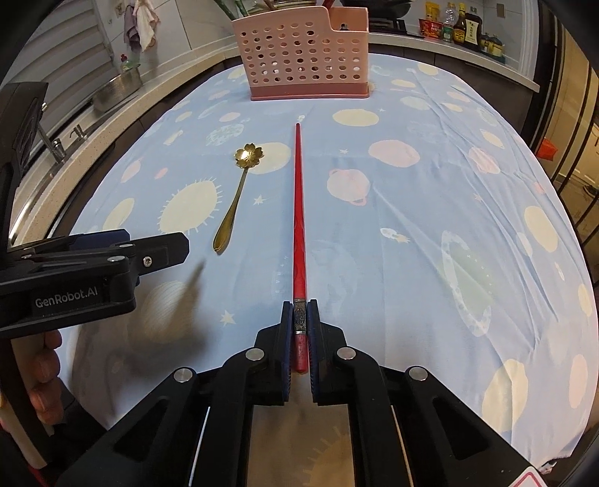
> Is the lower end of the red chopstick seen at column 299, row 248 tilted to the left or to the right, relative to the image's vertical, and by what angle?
to the right by 1 deg
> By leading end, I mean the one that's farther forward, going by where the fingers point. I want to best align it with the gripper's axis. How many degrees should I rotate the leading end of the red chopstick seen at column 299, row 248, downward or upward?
turn it downward by 42 deg
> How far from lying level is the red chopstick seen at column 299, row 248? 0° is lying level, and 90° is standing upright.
2 deg
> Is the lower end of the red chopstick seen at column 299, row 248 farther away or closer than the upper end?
closer
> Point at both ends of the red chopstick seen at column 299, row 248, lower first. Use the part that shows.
column 300, row 373 and column 297, row 123
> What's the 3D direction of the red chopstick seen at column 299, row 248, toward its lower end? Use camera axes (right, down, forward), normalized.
(0.01, 0.81, -0.58)
